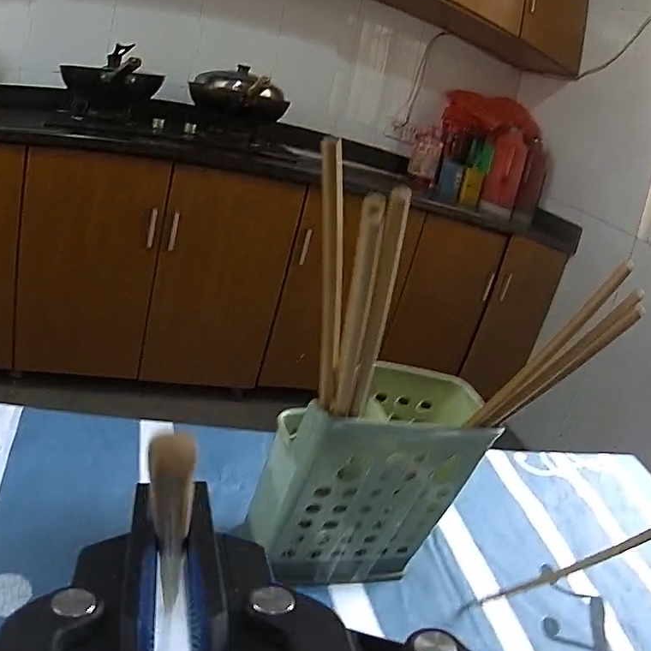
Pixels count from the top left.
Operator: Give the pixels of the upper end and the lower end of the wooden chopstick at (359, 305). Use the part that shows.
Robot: (377, 194) and (336, 415)
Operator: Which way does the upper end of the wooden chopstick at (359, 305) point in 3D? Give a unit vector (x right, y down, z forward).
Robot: [0.11, -0.72, -0.69]
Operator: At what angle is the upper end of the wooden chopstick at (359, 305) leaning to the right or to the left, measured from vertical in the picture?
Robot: Right by 11°.
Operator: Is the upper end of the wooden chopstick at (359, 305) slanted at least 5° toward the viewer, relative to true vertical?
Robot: Yes.
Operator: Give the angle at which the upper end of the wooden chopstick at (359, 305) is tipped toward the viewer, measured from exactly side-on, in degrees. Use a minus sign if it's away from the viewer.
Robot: 43
